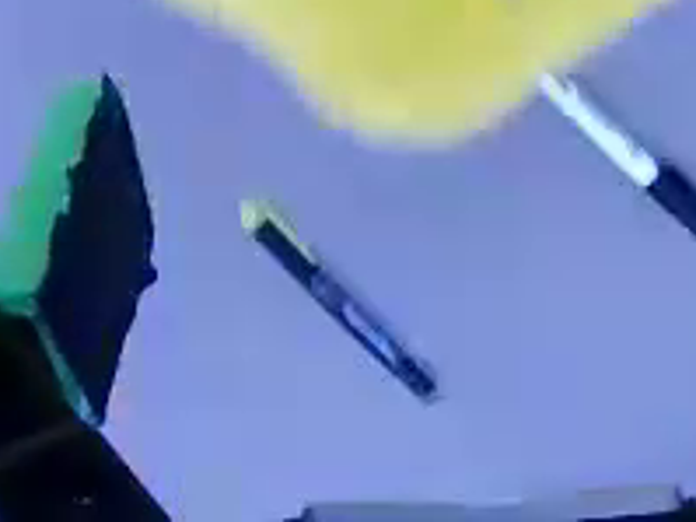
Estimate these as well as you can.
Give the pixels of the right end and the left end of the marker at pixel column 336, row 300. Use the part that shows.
column 436, row 393 and column 240, row 204
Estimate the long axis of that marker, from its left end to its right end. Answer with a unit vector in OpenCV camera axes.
(0.64, 0.66, 0.40)
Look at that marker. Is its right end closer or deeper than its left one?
Deeper
